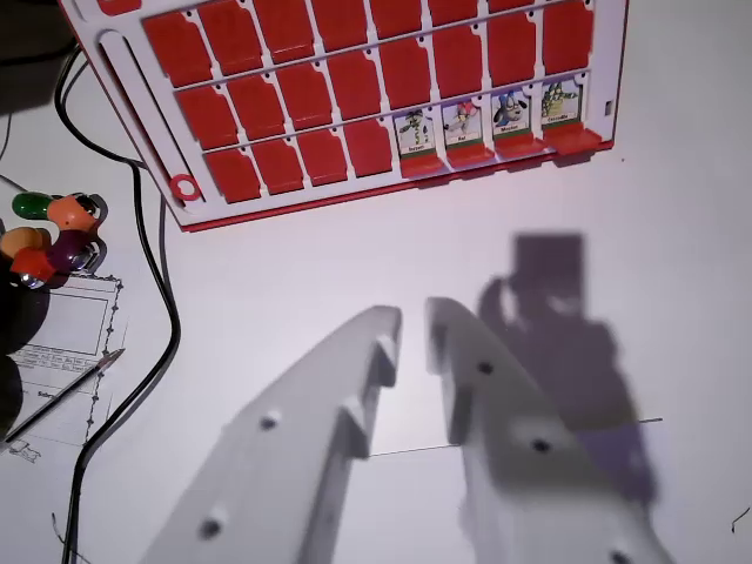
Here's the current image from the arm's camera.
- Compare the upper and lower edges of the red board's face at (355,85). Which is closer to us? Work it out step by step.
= Normal (right, down, forward): [0.05, 0.61, -0.79]
Result: Upper
